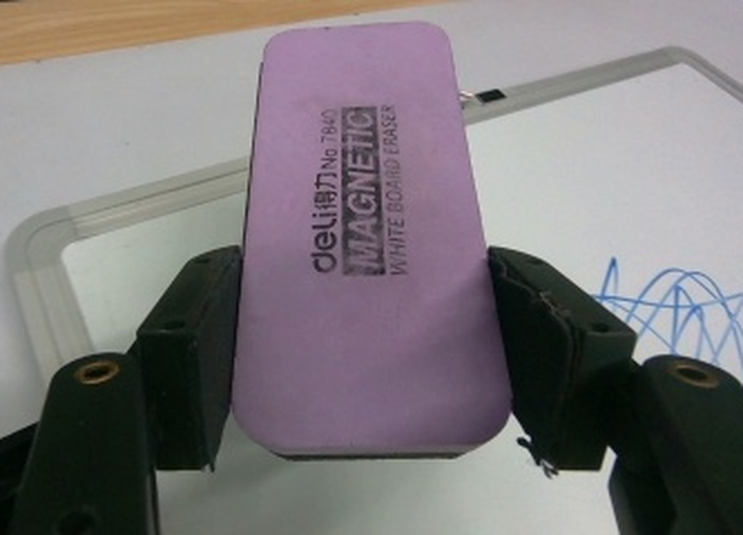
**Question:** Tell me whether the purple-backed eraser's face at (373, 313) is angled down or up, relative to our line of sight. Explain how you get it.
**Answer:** Normal (right, down, forward): (0.14, -0.36, -0.92)
Result: Up

